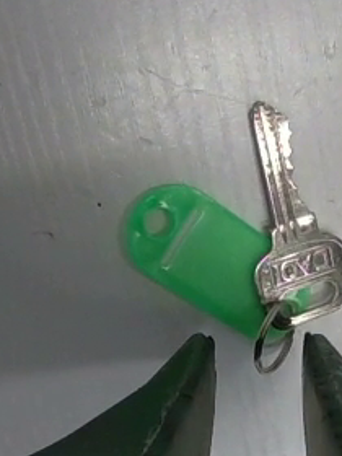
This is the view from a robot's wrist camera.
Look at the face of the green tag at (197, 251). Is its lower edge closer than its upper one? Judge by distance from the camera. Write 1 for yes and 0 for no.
0

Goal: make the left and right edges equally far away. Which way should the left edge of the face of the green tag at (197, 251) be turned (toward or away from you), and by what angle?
Turn it 12° away from me.

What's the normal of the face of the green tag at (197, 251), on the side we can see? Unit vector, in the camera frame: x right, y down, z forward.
[0.16, 0.18, -0.97]

